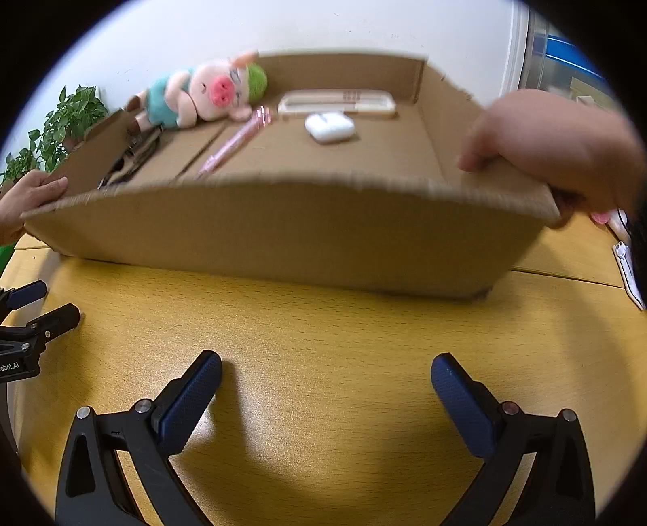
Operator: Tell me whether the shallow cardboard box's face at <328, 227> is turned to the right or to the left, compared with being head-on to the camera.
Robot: Left
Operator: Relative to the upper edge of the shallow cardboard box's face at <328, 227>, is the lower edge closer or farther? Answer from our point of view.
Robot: Farther
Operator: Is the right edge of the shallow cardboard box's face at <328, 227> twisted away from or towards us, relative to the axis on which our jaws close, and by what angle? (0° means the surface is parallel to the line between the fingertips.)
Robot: Towards by 7°
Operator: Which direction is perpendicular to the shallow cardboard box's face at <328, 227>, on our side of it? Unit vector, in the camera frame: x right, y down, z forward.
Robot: x=-0.13, y=0.88, z=-0.46
